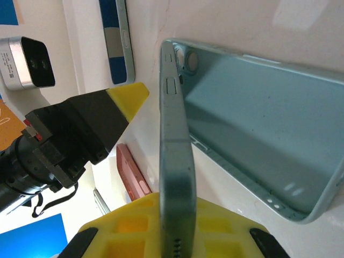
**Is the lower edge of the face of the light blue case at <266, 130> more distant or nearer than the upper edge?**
more distant

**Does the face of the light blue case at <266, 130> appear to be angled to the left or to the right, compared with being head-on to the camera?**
left

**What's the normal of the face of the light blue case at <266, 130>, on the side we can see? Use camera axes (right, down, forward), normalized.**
[-0.85, 0.18, -0.50]

